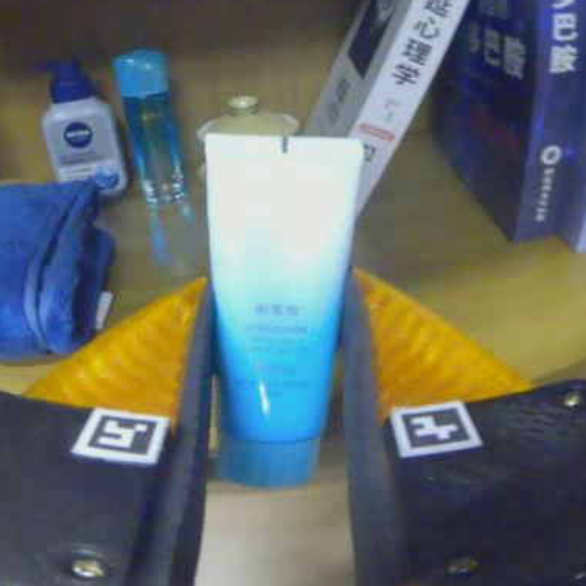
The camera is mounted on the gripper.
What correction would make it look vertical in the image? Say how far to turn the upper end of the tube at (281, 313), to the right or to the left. Turn it left by 7°
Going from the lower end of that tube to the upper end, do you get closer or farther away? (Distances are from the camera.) Closer
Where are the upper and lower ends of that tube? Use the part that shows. (300, 135) and (259, 486)
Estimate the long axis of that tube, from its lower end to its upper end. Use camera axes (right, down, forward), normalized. [0.09, -0.94, -0.34]
